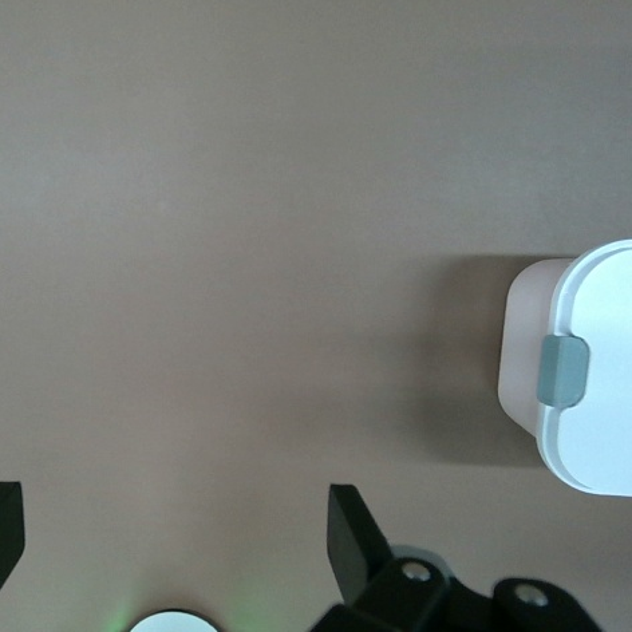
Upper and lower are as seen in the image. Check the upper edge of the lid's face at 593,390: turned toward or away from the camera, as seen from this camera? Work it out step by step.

Normal (right, down, forward): [0.20, 0.12, -0.97]
Result: toward the camera

